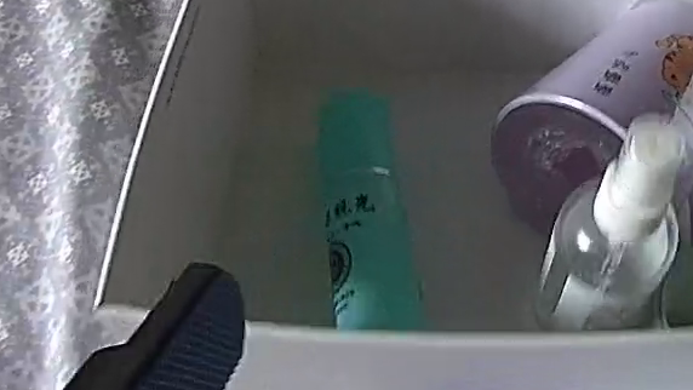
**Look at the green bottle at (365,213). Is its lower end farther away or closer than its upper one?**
Closer.

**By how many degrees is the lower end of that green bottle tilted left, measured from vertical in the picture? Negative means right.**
-7

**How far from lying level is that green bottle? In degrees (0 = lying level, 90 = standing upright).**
2°.

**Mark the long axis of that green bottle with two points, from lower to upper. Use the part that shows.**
(382,335) and (350,90)

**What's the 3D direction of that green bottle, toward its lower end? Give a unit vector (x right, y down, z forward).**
[0.08, 0.81, -0.58]

